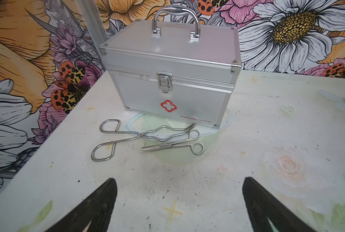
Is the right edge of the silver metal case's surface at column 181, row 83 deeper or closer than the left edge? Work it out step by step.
Normal (right, down, forward): (-0.28, 0.74, -0.61)
Result: Closer.
